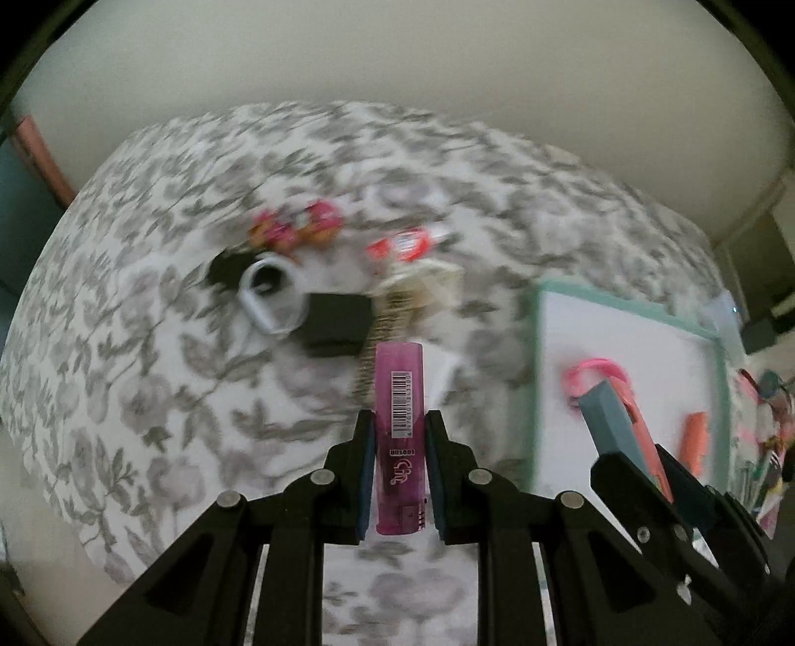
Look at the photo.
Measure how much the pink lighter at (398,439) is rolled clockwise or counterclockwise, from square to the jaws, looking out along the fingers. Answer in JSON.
{"direction": "CCW", "degrees": 1}
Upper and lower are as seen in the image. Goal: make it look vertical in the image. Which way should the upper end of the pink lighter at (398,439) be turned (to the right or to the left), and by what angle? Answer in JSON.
{"turn": "right", "degrees": 1}
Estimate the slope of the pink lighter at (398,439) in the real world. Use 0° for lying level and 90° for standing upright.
12 deg.
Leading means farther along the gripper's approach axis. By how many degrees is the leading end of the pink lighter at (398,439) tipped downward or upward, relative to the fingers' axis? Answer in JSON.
{"direction": "up", "degrees": 66}
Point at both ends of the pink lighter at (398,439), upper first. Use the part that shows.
(397,342) and (399,535)
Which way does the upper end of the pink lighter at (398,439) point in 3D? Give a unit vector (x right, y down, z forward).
(-0.01, -0.98, 0.20)
